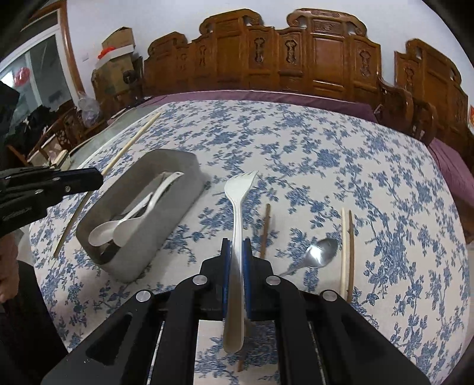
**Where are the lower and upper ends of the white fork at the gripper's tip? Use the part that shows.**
(234, 353) and (238, 170)

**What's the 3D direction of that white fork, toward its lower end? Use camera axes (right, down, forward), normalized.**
(-0.02, 0.85, -0.53)

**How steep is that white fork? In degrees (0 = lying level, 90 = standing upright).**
12°.

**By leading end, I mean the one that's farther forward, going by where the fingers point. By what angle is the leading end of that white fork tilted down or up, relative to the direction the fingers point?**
Up by 45°.

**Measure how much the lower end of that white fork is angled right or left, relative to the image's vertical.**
Left by 1°.

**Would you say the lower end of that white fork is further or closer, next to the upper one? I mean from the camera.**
Closer.

